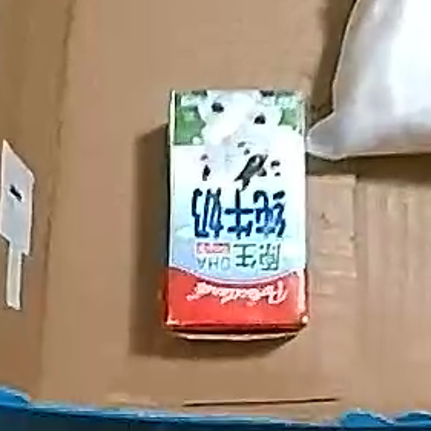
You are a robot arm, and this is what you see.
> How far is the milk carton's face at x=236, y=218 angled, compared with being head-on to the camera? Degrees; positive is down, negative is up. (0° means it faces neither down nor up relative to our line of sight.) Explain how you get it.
Normal (right, down, forward): x=0.03, y=-0.27, z=-0.96
Result: -16
